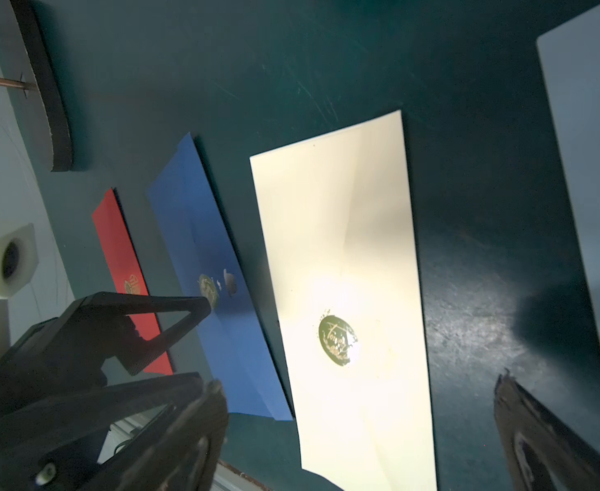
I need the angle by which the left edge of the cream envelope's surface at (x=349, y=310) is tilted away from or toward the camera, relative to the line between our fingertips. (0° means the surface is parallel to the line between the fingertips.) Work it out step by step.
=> Normal (right, down, forward): (-0.70, 0.21, -0.69)
Line between the fingertips: (0.98, 0.01, -0.20)
Result: away by 33°
